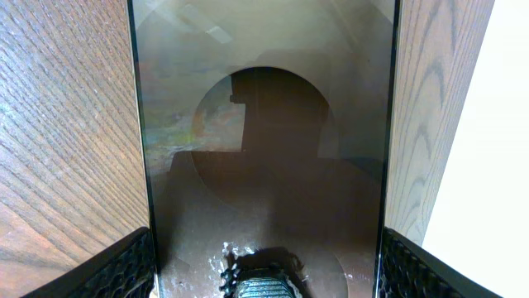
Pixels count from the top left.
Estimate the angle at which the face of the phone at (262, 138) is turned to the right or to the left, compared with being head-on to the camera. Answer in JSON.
{"direction": "right", "degrees": 1}

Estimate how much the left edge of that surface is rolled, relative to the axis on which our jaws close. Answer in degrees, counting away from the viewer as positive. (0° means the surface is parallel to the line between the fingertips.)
-2

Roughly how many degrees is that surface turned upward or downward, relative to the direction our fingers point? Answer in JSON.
{"direction": "up", "degrees": 15}

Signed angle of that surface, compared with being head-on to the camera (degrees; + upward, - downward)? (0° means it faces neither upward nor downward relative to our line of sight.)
-8

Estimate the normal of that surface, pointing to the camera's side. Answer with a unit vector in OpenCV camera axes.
x=0.02, y=0.18, z=-0.98

